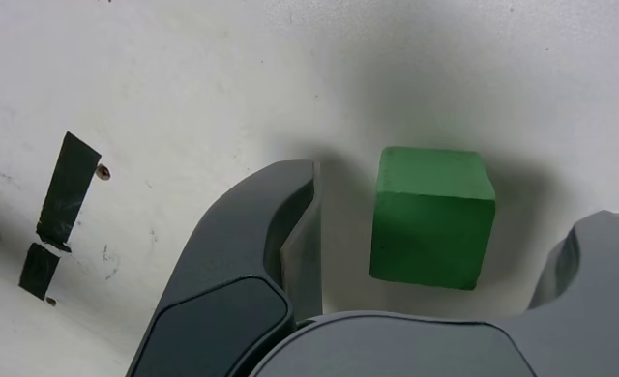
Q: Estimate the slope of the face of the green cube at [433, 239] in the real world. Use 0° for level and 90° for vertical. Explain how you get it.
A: Normal (right, down, forward): [-0.19, 0.41, -0.89]
Up: [-0.20, 0.47, -0.86]
Result: 4°.
